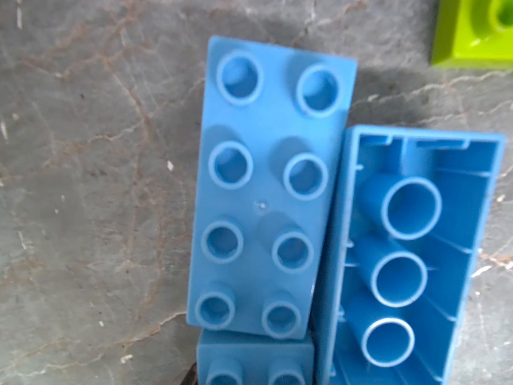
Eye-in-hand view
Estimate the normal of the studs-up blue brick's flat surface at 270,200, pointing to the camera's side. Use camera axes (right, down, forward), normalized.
[-0.02, 0.10, -1.00]

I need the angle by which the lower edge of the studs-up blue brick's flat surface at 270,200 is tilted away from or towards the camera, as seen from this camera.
Away from the camera by 7 deg

